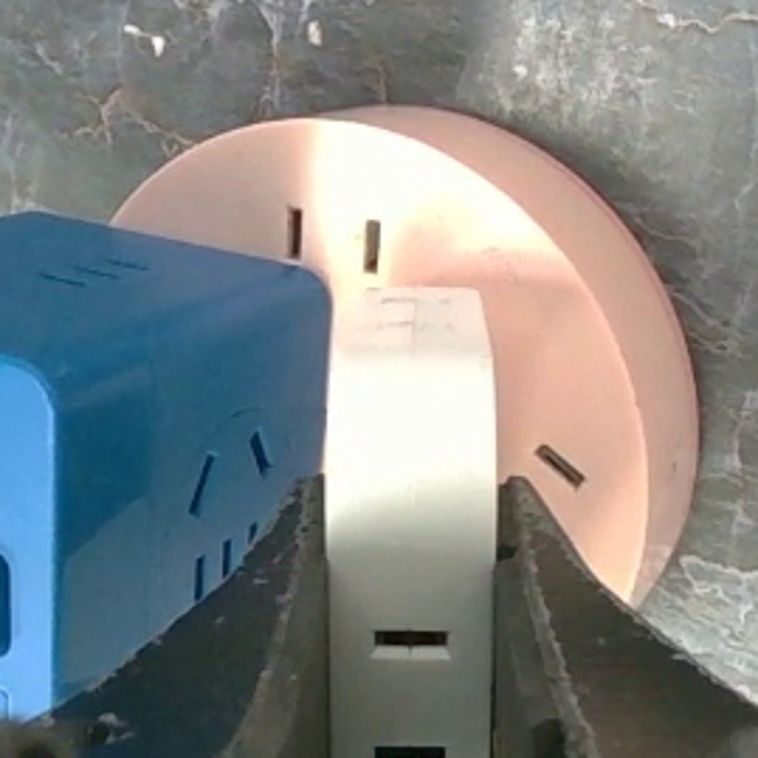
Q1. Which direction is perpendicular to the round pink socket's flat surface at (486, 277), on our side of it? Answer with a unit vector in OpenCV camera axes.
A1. (-0.42, 0.23, -0.88)

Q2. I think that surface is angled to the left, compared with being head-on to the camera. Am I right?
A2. yes

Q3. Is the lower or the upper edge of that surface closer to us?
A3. upper

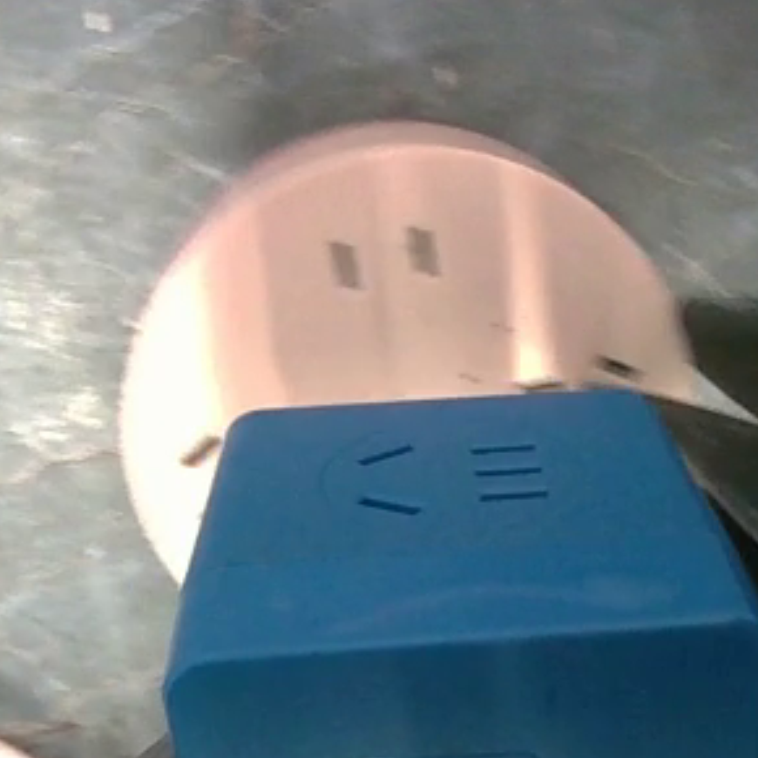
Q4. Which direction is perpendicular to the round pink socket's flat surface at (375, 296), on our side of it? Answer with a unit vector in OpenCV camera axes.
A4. (0.01, 0.03, -1.00)

